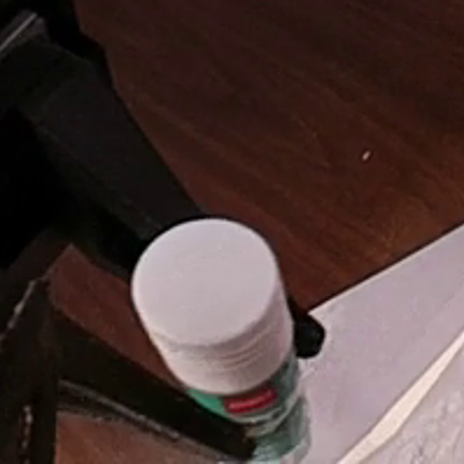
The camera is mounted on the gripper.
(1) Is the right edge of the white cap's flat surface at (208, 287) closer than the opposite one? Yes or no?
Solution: Yes
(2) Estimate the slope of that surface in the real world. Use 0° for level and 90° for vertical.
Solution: 16 deg
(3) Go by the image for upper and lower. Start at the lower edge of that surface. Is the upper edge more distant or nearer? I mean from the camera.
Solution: More distant
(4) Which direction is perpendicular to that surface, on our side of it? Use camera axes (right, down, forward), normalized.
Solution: [-0.18, -0.39, -0.90]
